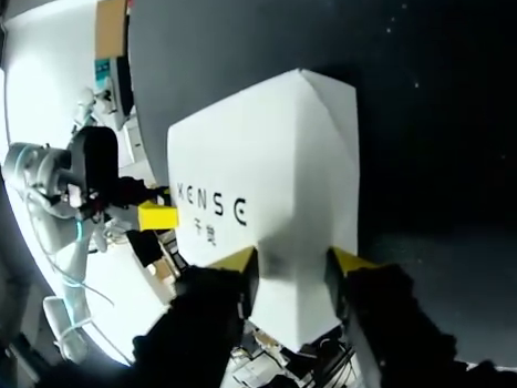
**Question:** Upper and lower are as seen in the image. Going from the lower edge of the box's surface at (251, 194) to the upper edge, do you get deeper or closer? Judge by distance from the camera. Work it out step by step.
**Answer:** Normal (right, down, forward): [-0.78, 0.13, -0.61]
Result: Closer.

